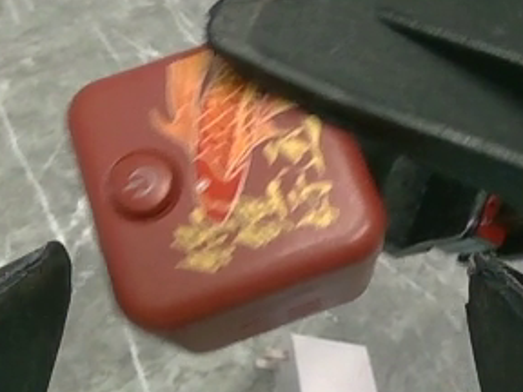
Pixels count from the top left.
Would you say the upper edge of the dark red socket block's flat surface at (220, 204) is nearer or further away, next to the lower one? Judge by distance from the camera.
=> further away
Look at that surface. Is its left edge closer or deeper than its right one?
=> deeper
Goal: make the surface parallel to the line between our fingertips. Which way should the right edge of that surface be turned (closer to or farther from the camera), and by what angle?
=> turn it farther from the camera by 4 degrees
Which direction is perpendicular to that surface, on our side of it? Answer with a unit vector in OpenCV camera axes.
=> [-0.11, -0.25, -0.96]
